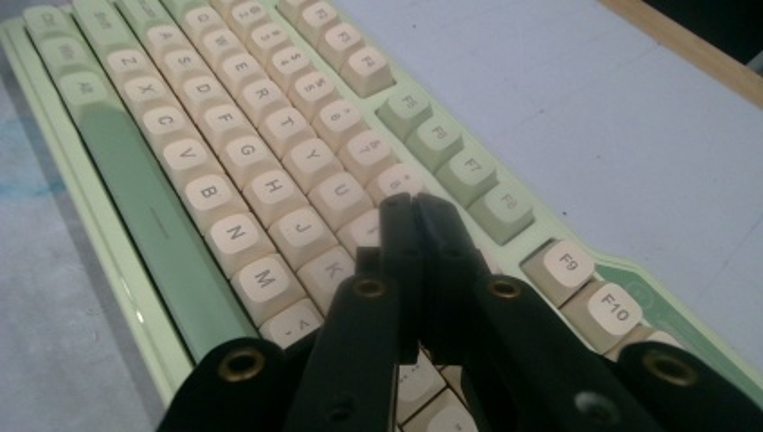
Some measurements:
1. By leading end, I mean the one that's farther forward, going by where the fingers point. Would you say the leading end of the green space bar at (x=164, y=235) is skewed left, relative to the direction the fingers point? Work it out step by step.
Ends: upper (x=93, y=103); lower (x=227, y=352)
Axis, lower to upper (right, down, forward): [-0.60, -0.72, 0.35]
Fingers: [-0.01, -0.31, 0.95]
Result: yes
